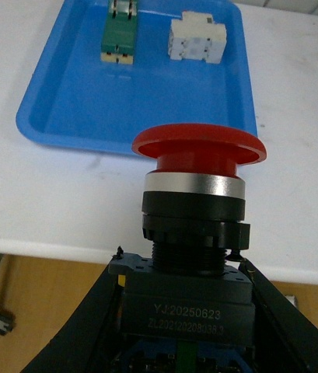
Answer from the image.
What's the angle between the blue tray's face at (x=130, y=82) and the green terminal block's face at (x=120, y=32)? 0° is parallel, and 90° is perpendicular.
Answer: 3 degrees.
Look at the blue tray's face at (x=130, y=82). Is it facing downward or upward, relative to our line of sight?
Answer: Upward.
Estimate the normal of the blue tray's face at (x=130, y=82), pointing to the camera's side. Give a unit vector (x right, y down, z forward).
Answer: (0.14, -0.49, -0.86)
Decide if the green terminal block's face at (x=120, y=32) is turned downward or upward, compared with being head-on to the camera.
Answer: Upward.
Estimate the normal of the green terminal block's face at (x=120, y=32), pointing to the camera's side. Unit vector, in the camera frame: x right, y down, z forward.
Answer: (0.10, -0.46, -0.88)
